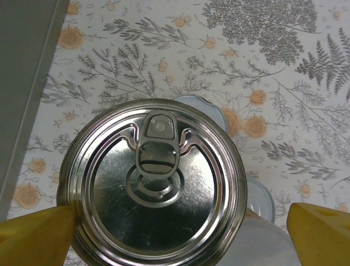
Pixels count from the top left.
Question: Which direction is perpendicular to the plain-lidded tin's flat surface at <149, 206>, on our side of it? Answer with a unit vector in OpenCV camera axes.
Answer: (0.05, -0.10, -0.99)

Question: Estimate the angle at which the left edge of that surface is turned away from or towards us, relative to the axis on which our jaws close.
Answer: Towards by 4°.

